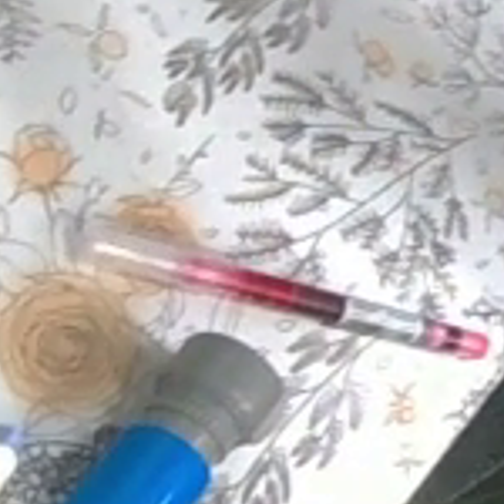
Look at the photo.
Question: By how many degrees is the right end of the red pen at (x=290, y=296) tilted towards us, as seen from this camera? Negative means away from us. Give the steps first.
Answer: Ends: right (x=488, y=350); left (x=76, y=237)
Axis, left to right (right, down, forward): (0.86, 0.27, 0.44)
Result: -28

